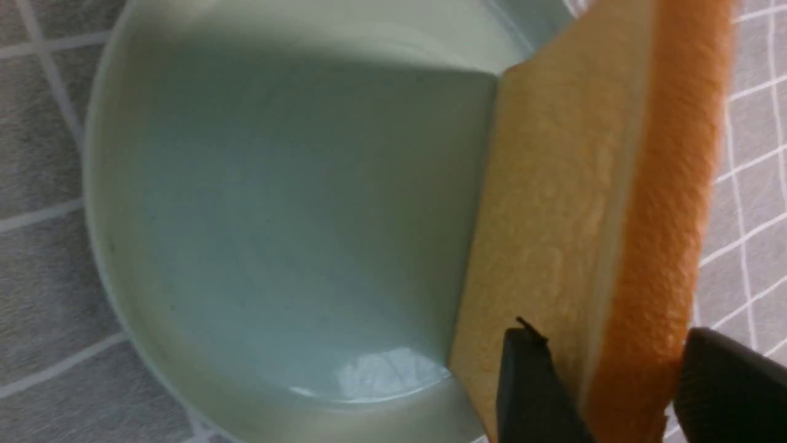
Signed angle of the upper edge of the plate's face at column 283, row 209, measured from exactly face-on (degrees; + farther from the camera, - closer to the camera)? -6
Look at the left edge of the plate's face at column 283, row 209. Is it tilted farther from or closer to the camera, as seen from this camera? Closer to the camera
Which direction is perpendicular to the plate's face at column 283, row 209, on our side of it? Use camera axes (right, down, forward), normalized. (0.50, 0.11, -0.86)
